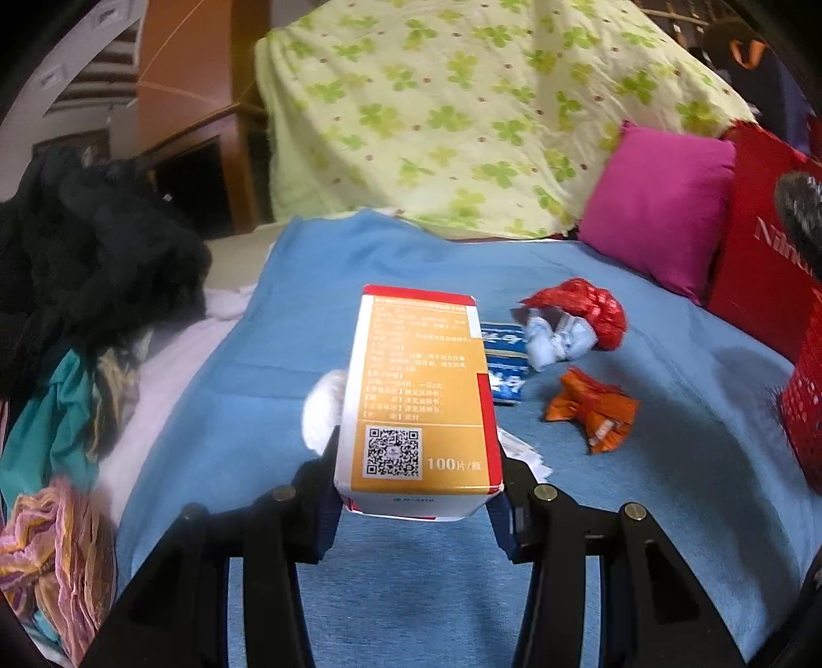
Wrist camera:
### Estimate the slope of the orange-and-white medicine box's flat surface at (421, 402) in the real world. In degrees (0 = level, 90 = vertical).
20 degrees.

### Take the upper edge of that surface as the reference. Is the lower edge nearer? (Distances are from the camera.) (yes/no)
Yes.

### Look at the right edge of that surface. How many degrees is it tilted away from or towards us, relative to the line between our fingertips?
4 degrees away from us.

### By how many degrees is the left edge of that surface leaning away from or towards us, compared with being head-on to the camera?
7 degrees towards us.

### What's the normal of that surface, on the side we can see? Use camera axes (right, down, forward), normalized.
x=0.08, y=-0.65, z=-0.75

